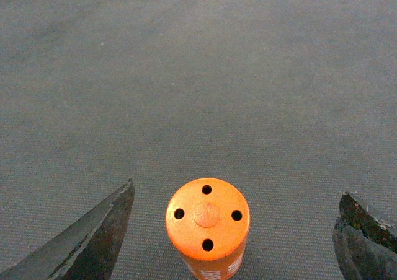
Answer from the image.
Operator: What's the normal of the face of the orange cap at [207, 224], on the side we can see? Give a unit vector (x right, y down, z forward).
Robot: x=-0.06, y=-0.65, z=-0.75
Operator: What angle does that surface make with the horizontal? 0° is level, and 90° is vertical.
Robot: 1°
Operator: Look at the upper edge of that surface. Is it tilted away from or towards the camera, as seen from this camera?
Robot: Away
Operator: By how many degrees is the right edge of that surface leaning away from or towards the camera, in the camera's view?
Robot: 2° towards
